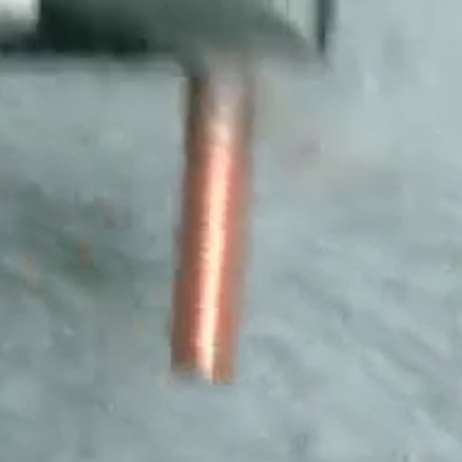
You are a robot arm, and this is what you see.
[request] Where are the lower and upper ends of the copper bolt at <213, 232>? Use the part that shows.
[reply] <200, 380> and <226, 71>
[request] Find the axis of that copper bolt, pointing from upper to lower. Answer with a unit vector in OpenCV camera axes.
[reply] [-0.09, 0.98, -0.18]
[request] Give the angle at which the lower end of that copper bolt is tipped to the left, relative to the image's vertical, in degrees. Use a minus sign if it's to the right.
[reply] 5
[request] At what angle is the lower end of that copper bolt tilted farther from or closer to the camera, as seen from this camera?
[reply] closer to the camera by 11°
